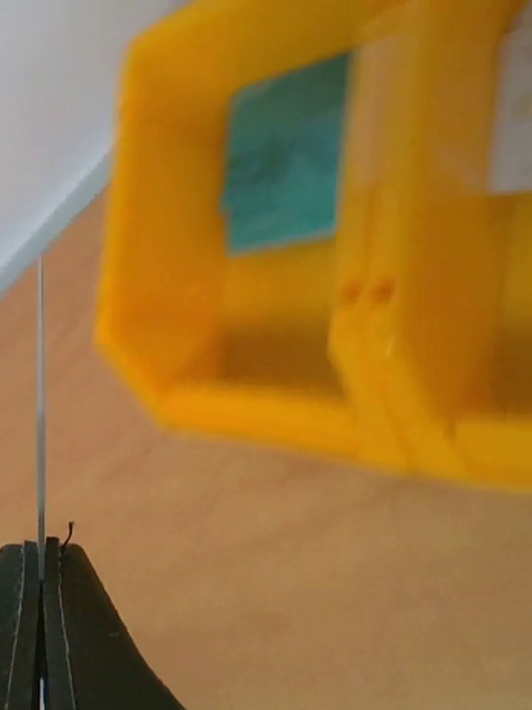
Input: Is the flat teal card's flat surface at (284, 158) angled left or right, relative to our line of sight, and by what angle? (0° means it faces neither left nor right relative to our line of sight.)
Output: Left by 33°.
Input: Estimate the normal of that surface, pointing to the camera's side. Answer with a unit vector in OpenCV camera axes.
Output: (-0.53, -0.06, -0.84)
